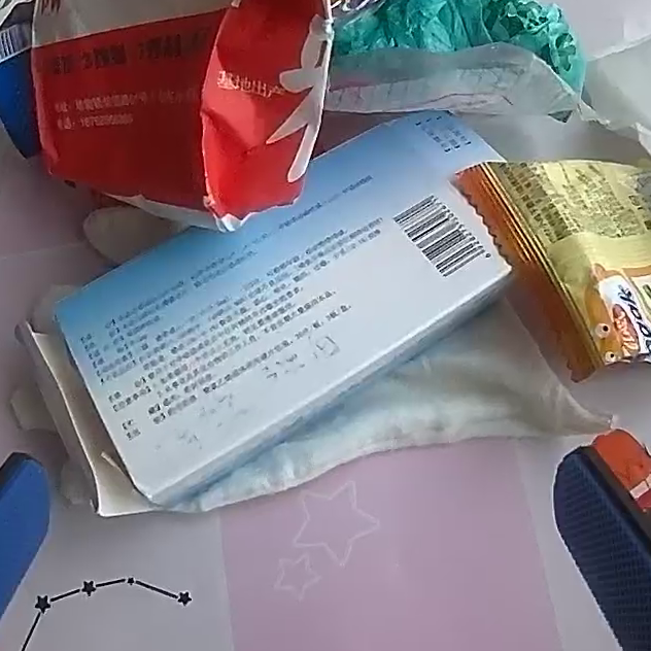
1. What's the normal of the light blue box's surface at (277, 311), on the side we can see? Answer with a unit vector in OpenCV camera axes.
(-0.04, -0.44, -0.90)
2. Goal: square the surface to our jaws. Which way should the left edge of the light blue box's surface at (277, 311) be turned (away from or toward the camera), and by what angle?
turn it toward the camera by 5°
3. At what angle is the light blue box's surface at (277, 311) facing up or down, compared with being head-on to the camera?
up by 28°
